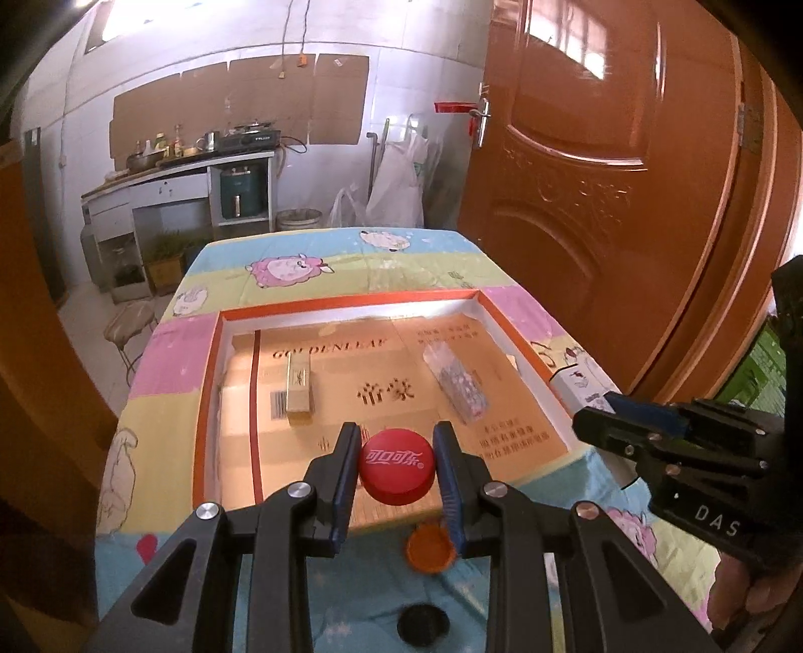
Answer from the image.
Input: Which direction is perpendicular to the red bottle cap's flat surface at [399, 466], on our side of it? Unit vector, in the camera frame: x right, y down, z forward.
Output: [-0.04, -0.72, -0.69]
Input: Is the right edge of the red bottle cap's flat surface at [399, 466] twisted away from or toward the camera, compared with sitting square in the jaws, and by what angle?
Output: toward by 4 degrees
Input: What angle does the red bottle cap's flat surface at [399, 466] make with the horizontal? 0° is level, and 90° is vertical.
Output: 12 degrees
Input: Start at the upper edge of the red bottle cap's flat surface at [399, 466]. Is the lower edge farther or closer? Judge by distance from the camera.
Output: closer
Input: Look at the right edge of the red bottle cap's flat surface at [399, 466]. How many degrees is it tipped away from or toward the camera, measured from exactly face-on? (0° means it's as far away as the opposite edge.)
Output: toward by 3 degrees
